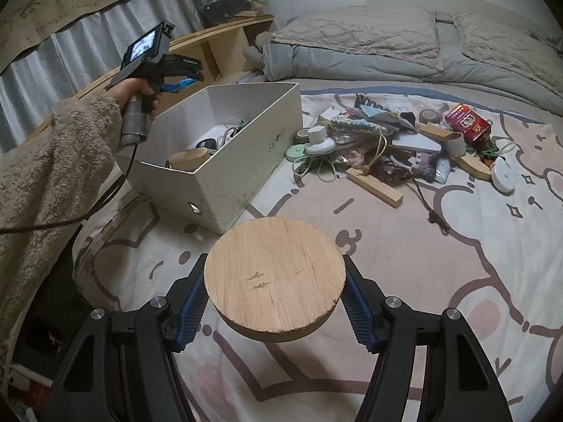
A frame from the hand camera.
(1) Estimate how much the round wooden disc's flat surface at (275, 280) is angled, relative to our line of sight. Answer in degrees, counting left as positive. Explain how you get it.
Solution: Normal (right, down, forward): x=-0.01, y=-0.71, z=-0.71
Result: 2
